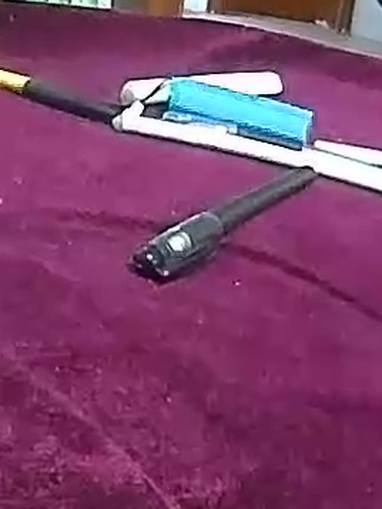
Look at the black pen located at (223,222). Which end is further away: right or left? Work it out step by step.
Ends: right (310,171); left (137,274)
Axis, left to right (right, down, forward): x=0.43, y=-0.29, z=0.85
Result: The right end.
